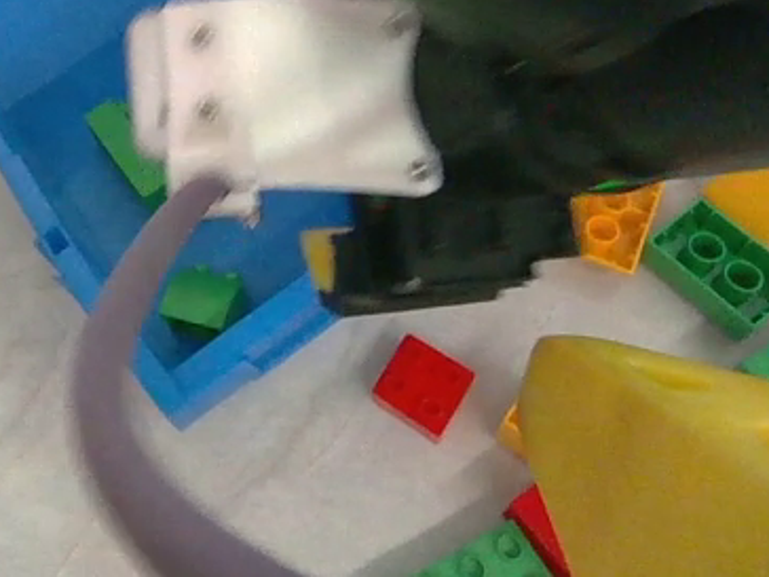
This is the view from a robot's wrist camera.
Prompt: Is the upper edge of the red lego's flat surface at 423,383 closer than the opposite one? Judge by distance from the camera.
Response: Nope

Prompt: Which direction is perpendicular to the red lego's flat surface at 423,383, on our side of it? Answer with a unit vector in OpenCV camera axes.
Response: (-0.01, -0.24, -0.97)

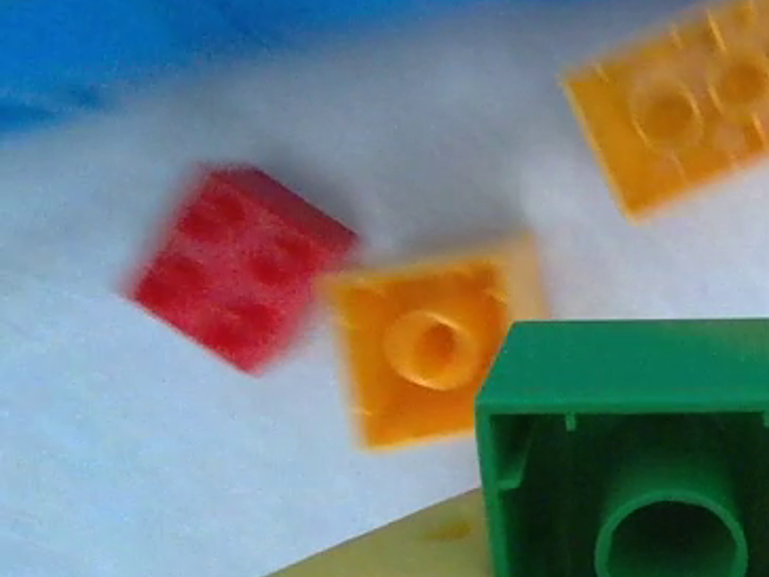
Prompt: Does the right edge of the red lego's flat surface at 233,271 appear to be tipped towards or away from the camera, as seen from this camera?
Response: Towards the camera

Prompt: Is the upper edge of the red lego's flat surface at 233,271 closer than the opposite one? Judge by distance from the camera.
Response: Yep

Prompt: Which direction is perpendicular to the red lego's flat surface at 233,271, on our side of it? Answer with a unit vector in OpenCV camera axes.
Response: (-0.23, 0.20, -0.95)

